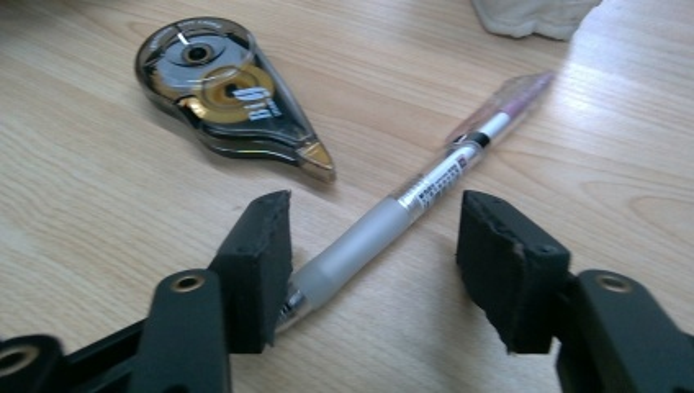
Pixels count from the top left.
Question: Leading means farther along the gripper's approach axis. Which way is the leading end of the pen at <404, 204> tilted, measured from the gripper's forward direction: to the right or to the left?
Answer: to the right

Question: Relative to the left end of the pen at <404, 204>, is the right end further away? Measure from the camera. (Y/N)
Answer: Y

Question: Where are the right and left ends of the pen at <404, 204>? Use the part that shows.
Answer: <547, 70> and <274, 325>

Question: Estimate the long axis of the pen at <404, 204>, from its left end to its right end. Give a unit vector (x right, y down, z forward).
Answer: (0.71, -0.59, 0.39)

